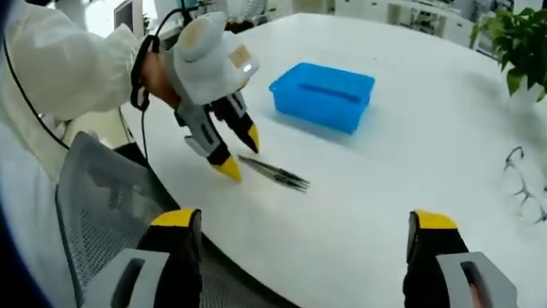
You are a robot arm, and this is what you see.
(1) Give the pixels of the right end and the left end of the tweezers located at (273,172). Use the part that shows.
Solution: (308,188) and (238,156)
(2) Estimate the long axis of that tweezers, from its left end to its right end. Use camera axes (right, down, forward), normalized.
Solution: (0.82, 0.33, -0.46)
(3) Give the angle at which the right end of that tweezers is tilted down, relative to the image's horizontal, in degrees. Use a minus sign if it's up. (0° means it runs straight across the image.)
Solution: 24
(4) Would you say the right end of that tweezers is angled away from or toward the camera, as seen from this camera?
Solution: Toward the camera
